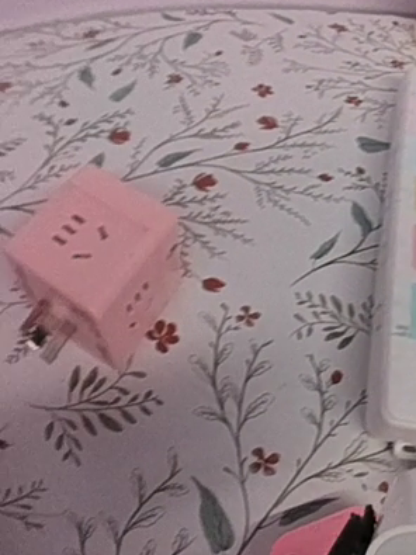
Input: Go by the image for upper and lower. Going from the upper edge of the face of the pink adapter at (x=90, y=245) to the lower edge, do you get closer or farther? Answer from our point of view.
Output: closer
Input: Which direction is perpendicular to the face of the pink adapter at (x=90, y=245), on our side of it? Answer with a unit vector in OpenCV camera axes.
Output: [0.02, -0.53, -0.85]
